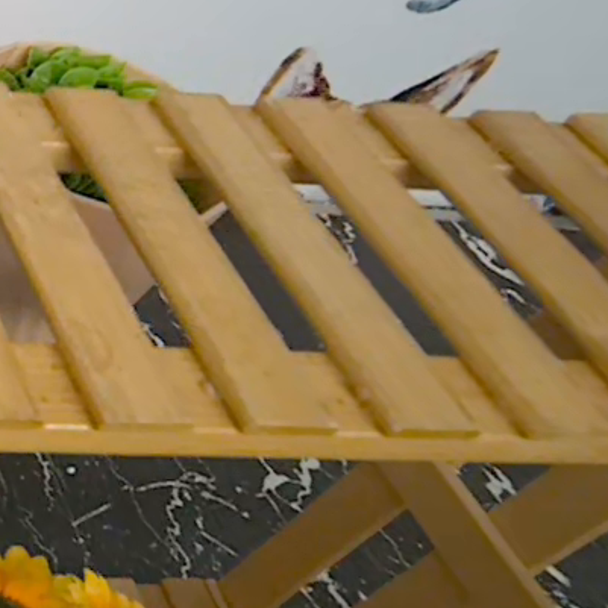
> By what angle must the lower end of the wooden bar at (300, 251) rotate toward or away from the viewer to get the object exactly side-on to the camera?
turn it away from the viewer by 31 degrees
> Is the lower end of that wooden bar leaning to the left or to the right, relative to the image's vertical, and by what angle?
right by 36 degrees
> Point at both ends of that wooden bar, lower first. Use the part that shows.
(440, 442) and (176, 83)
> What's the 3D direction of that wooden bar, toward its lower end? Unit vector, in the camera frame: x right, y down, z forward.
[0.44, 0.76, -0.48]
